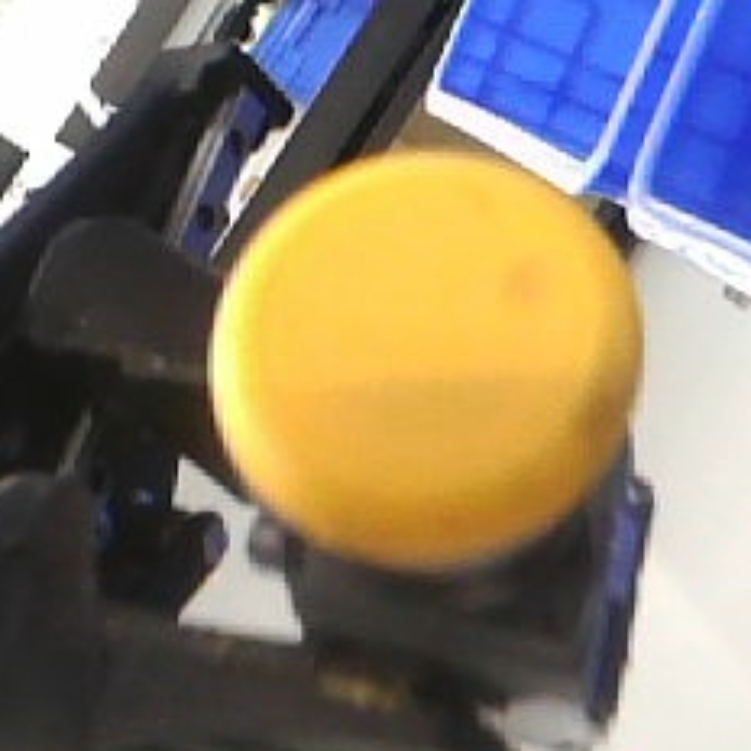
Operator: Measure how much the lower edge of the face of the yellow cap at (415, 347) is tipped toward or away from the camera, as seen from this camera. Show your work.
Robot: Normal (right, down, forward): (-0.14, -0.43, -0.89)
Result: toward the camera by 27 deg
